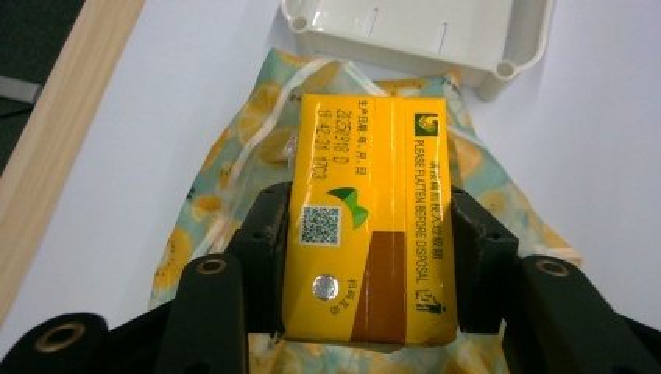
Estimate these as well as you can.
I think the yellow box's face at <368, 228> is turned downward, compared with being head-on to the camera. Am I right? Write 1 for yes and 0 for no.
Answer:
0
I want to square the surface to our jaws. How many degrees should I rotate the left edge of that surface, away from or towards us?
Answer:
turn it 1 degree towards us
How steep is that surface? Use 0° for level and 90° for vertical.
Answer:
9 degrees
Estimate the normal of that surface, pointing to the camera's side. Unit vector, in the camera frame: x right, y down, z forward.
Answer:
(-0.01, -0.34, -0.94)
